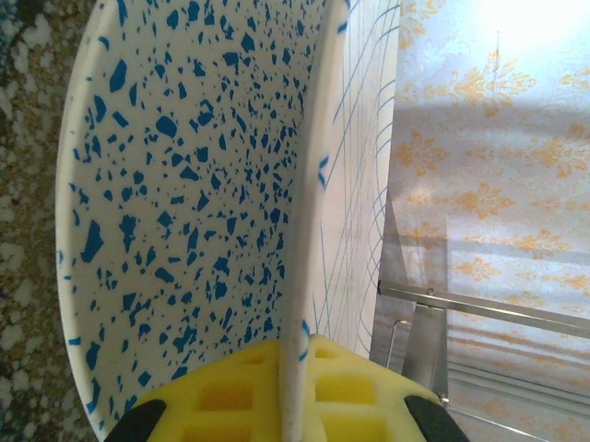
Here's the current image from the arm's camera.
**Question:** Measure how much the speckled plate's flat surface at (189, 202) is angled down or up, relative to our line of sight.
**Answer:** Down by 9°

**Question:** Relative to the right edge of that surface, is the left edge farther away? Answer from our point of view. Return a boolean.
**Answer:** False

